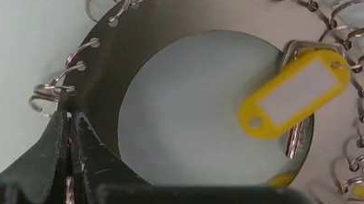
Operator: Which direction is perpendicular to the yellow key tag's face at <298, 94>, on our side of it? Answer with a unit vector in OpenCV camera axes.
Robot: x=0.16, y=0.20, z=-0.97
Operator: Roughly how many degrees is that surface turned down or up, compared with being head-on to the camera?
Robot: 11 deg down
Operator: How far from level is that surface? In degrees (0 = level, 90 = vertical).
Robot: 4 deg
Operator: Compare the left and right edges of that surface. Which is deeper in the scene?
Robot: right
